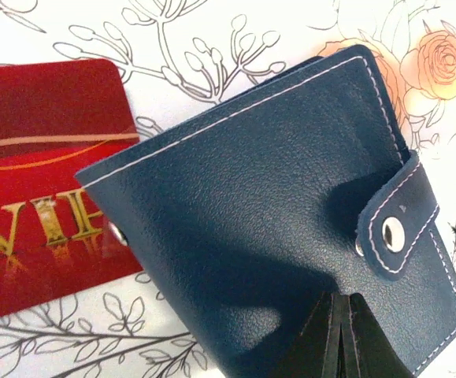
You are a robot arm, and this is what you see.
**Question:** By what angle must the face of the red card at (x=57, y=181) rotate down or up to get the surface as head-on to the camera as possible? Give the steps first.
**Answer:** Normal (right, down, forward): x=0.16, y=0.06, z=-0.99
Result: Turn it up by 2 degrees.

